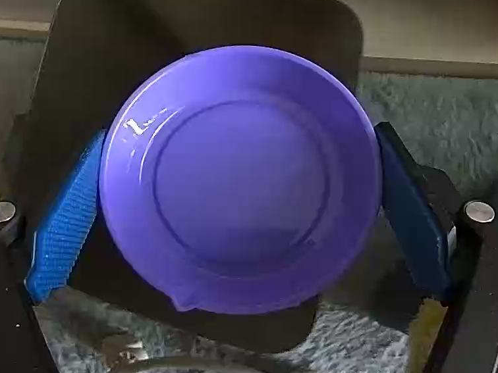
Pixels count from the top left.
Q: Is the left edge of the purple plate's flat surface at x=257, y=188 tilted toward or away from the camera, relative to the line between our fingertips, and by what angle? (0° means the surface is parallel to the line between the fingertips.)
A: away from the camera by 4°
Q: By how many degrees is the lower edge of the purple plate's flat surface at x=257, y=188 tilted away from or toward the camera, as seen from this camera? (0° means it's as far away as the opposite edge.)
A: toward the camera by 5°
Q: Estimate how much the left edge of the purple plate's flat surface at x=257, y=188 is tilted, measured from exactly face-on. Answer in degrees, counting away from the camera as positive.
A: 1
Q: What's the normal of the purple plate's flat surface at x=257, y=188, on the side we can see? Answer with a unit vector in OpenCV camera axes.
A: x=-0.03, y=-0.08, z=-1.00
